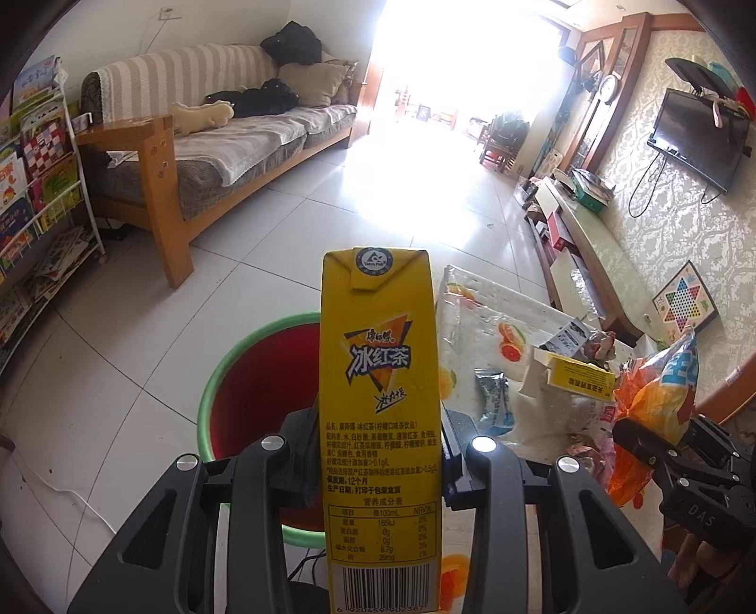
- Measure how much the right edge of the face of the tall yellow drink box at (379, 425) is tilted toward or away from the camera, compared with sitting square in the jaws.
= 0 degrees
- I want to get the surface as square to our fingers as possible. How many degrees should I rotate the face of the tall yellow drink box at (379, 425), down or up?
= turn it down by 33 degrees
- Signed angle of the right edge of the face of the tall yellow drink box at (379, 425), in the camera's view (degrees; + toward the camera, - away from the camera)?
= -1
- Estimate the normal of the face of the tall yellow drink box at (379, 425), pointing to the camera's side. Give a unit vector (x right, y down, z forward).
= [0.02, -0.34, -0.94]
